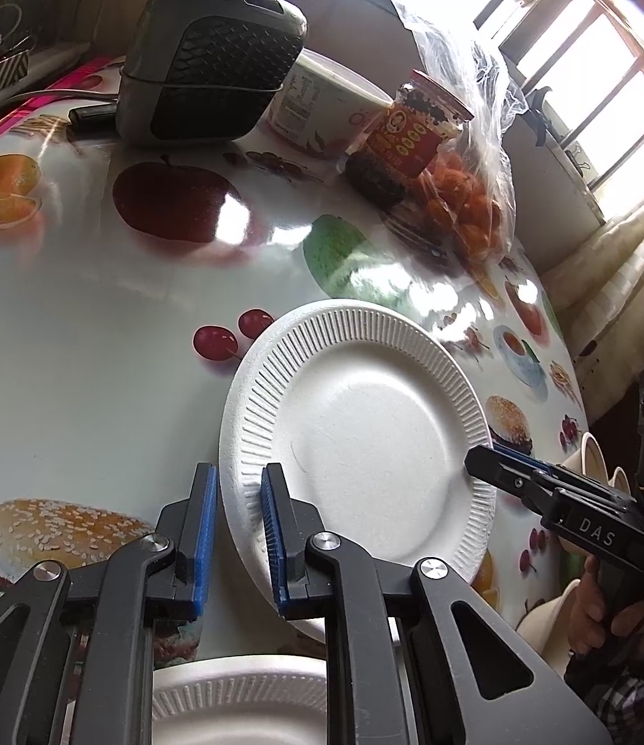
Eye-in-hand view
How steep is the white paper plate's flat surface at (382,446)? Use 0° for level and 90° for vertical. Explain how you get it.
Normal (right, down, forward): x=0.51, y=-0.38, z=-0.77
Up: x=0.53, y=-0.39, z=-0.75
Result: 2°
